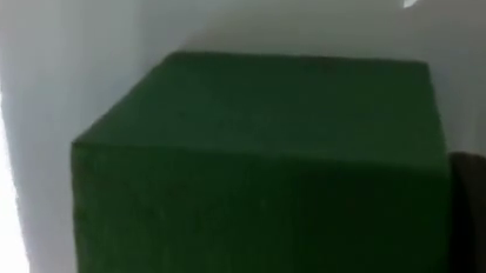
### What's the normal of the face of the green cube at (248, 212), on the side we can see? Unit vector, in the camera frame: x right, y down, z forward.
(-0.19, 0.23, -0.95)

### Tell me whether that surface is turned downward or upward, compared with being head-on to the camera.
Down.

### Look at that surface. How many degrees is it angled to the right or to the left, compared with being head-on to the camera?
11 degrees left.

